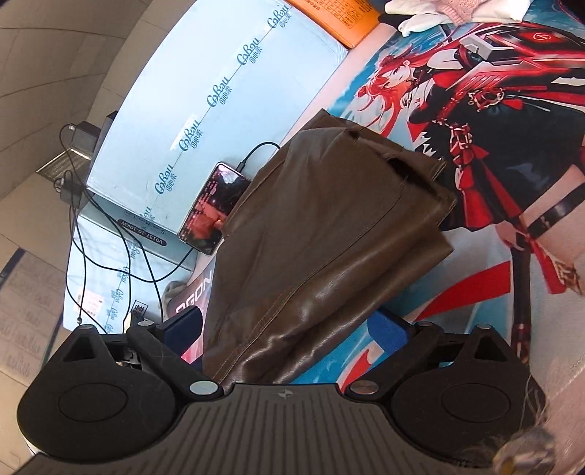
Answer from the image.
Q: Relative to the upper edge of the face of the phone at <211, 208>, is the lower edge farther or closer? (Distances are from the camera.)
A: Farther.
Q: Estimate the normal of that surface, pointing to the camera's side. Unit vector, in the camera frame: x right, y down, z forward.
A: (0.08, 0.33, -0.94)
